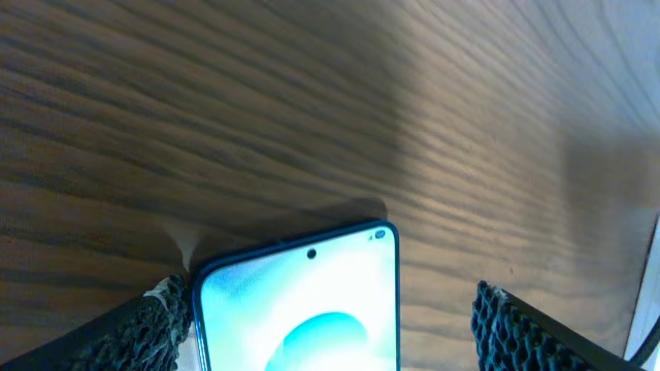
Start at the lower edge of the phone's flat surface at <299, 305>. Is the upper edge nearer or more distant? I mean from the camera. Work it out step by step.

Normal (right, down, forward): [0.53, 0.11, -0.84]
Result: nearer

